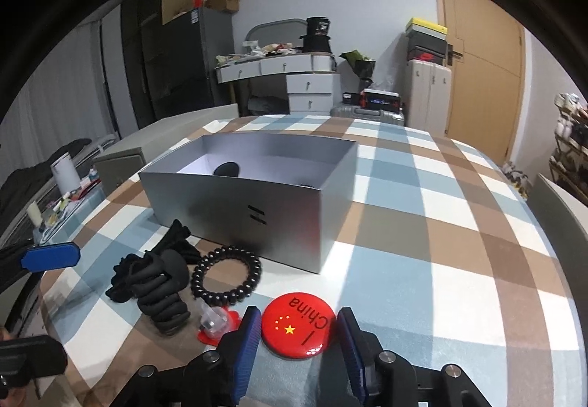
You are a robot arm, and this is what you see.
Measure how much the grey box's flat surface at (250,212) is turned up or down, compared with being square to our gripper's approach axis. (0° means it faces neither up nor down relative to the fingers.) 31° down
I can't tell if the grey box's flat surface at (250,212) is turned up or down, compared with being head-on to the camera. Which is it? Down
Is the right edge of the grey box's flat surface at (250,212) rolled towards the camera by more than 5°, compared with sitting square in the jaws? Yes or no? Yes
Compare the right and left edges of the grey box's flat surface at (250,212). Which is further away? Left
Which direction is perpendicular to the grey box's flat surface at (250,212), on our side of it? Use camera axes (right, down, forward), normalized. x=-0.42, y=0.50, z=-0.75
